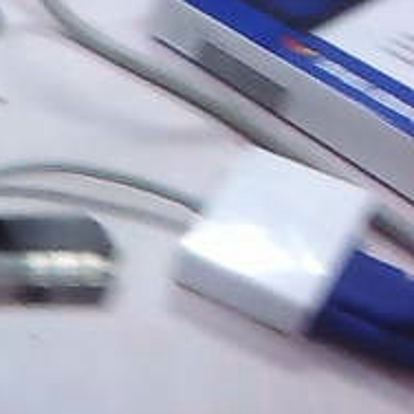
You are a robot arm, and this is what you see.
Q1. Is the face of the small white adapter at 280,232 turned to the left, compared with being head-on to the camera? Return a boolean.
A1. false

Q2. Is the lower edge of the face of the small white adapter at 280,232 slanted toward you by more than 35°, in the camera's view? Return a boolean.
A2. true

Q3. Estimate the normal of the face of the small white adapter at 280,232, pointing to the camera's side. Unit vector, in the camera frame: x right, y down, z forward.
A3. [0.19, -0.69, -0.70]

